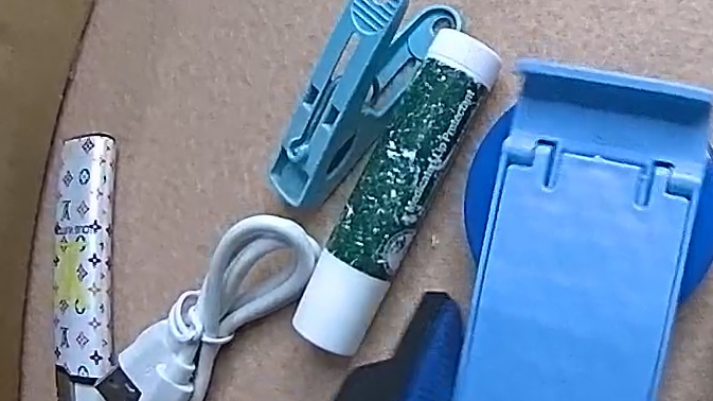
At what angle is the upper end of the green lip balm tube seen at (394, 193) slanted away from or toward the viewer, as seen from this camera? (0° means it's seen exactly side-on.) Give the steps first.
Ends: upper (476, 39); lower (320, 349)
Axis, lower to upper (right, down, forward): (0.45, -0.89, -0.08)
Result: Toward the viewer by 3°
